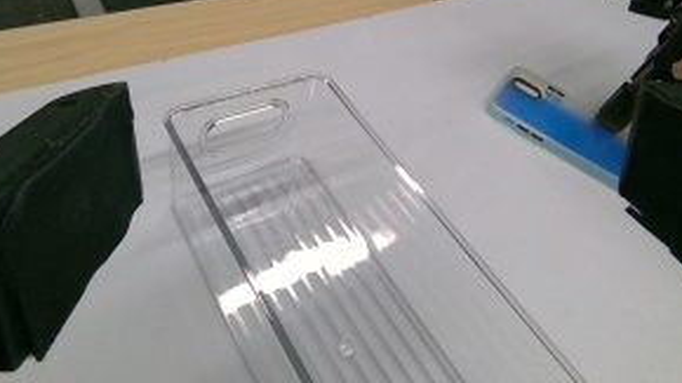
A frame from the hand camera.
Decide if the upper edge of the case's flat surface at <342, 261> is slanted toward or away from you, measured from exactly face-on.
Away.
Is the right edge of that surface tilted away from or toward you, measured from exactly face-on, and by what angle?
Away by 15°.
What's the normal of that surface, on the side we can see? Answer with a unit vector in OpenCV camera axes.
(0.22, -0.59, -0.77)
